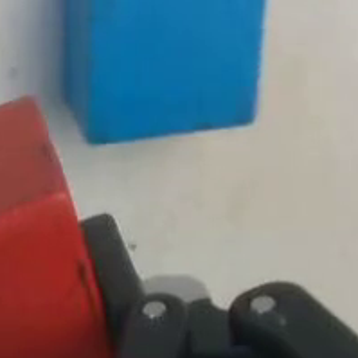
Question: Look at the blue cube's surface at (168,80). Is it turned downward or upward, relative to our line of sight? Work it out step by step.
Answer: Normal (right, down, forward): x=0.19, y=0.42, z=-0.89
Result: Down

